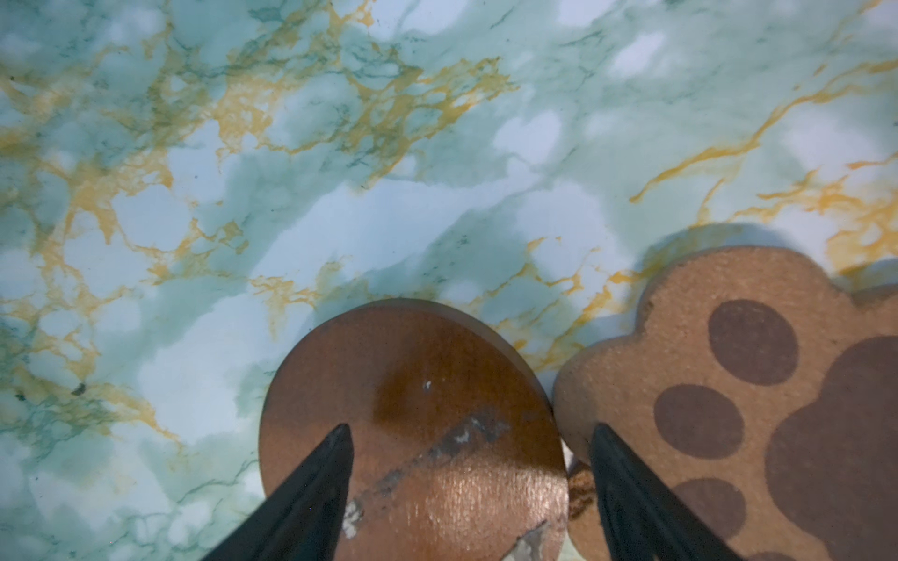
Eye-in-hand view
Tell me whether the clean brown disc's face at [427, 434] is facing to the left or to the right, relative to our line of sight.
left

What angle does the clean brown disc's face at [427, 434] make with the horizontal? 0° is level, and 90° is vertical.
1°

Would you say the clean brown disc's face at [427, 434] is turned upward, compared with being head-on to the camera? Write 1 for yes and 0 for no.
0

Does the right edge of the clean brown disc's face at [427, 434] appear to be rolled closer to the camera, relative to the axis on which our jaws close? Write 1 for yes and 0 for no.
1

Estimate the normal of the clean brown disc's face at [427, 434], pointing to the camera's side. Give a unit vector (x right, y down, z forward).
[-0.21, 0.16, -0.97]

